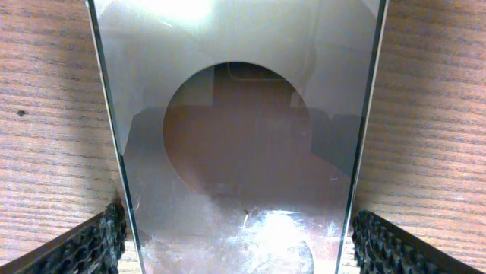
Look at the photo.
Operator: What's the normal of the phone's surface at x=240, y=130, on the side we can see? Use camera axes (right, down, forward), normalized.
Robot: x=0.00, y=0.33, z=-0.94
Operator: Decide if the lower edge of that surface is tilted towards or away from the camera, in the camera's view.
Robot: Away from the camera.
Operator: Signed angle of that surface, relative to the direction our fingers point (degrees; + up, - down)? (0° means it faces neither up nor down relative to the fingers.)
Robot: 7
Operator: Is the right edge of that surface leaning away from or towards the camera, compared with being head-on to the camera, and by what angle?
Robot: Towards the camera by 1 degree.
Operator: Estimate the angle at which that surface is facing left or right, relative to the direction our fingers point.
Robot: Right by 1 degree.
